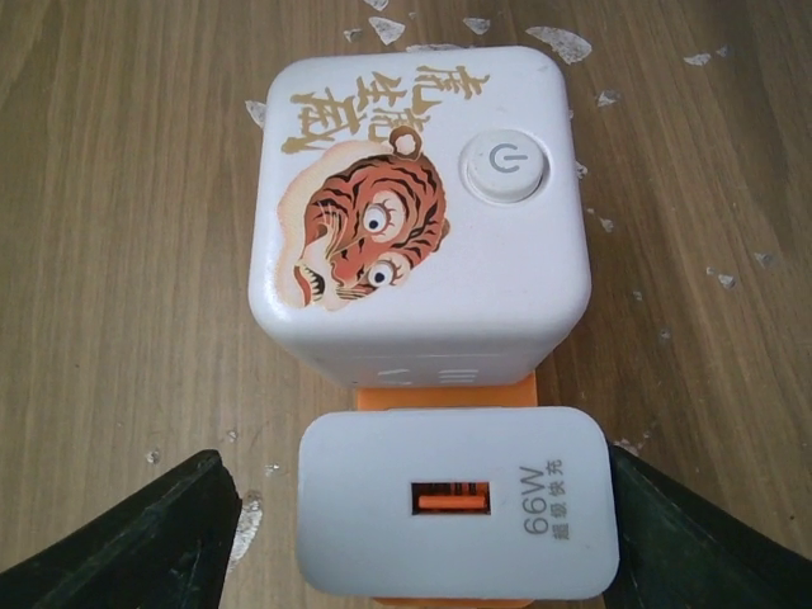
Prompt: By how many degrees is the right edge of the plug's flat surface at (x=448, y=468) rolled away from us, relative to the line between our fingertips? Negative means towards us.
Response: -6

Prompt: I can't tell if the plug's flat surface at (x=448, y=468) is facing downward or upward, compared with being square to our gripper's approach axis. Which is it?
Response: Upward

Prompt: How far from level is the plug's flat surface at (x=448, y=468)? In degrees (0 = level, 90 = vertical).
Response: 3°

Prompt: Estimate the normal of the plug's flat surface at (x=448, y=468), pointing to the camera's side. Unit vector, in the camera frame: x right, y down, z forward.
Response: (-0.11, -0.25, -0.96)

